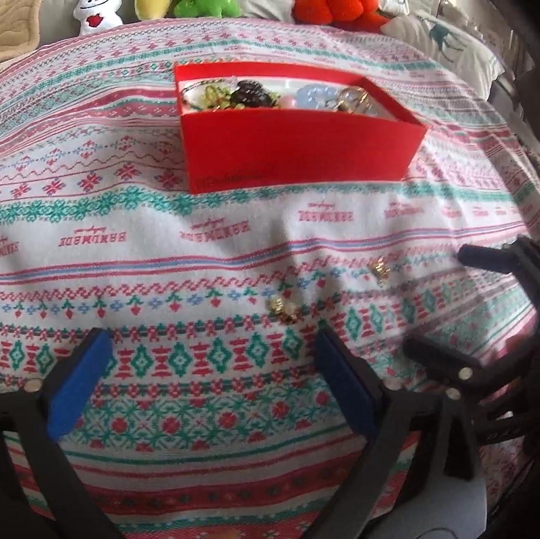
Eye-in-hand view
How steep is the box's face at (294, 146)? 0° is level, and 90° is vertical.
84 deg
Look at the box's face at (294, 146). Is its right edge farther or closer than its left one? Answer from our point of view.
Farther
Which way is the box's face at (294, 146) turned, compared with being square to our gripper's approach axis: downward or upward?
Down
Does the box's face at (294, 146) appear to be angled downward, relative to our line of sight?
Yes
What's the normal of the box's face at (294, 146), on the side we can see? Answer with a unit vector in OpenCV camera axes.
x=0.26, y=0.86, z=-0.44
